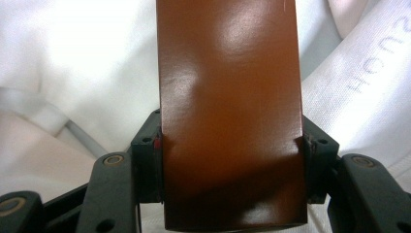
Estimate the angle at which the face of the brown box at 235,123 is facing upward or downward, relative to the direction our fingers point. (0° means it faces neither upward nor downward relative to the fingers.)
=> 23 degrees up
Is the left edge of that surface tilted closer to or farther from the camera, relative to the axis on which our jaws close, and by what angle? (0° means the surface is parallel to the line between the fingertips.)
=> 3 degrees farther
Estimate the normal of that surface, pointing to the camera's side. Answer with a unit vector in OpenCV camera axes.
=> [-0.05, -0.09, -0.99]
